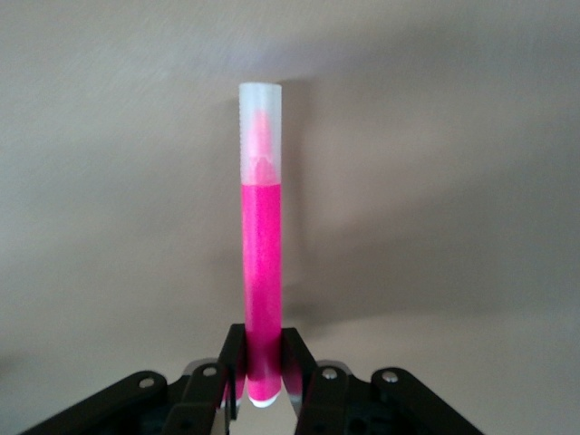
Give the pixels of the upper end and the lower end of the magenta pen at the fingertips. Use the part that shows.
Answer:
(260, 83) and (264, 407)
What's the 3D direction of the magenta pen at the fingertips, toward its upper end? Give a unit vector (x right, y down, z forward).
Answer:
[0.00, -0.98, -0.18]
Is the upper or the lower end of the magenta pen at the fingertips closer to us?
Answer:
Upper
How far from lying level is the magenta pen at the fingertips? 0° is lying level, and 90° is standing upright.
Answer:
12°
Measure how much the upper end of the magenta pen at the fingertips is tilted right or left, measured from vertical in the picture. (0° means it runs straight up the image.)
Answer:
Left by 1°
